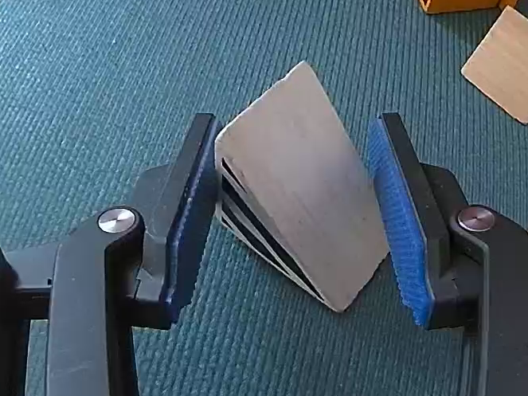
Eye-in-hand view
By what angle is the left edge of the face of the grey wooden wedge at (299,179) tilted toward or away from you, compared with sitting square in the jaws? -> Toward me by 39 degrees.
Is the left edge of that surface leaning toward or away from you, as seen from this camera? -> Toward me.
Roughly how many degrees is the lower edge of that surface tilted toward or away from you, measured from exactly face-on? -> Away from me by 14 degrees.
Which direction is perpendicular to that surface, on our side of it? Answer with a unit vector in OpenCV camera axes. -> (0.58, 0.22, -0.79)
